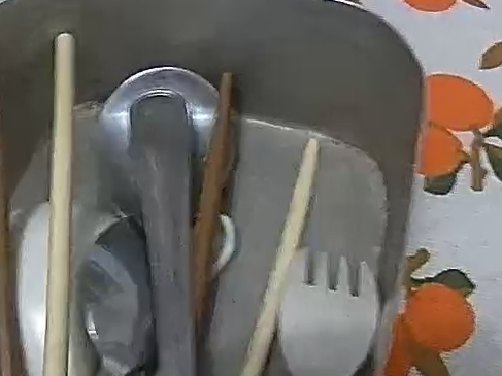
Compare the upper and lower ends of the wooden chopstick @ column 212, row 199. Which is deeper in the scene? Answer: The upper end
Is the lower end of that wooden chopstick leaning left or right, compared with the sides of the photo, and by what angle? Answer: Left by 8 degrees
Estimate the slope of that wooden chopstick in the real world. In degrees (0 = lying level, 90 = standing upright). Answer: 6 degrees
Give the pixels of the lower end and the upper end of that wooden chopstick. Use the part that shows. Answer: column 191, row 327 and column 228, row 71
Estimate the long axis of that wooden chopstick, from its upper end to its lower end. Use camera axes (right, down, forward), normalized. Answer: x=-0.11, y=0.89, z=-0.45
